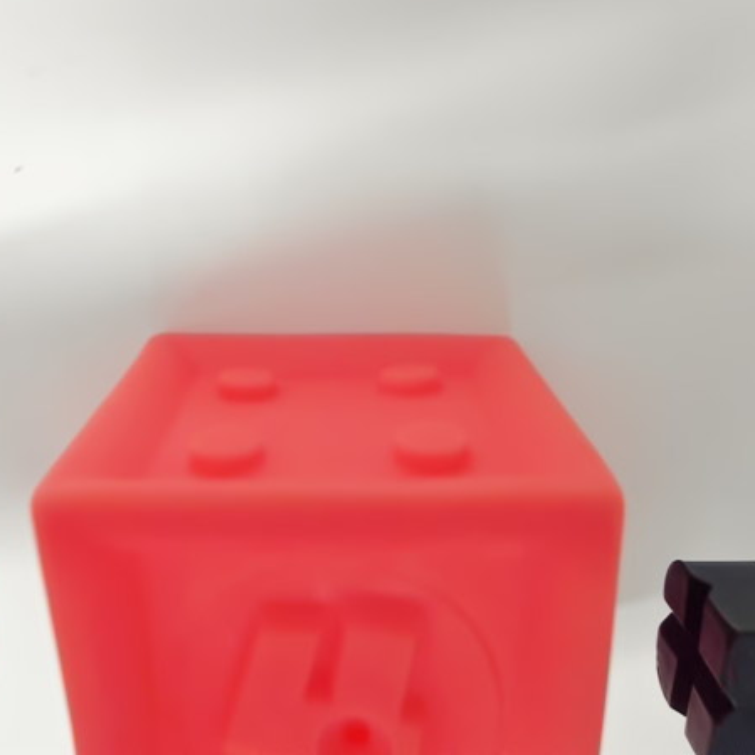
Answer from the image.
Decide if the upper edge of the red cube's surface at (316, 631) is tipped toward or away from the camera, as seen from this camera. Toward.
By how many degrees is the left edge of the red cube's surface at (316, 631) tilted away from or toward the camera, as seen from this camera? 0°.
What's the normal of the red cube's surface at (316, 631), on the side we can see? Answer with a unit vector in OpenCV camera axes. [0.07, 0.31, -0.95]
